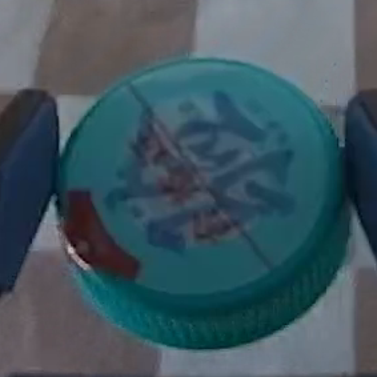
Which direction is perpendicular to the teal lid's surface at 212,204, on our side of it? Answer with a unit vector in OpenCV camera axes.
x=-0.10, y=-0.43, z=-0.90
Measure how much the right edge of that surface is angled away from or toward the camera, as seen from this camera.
5° toward
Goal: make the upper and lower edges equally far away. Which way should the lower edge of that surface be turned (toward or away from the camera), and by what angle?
Turn it 25° away from the camera
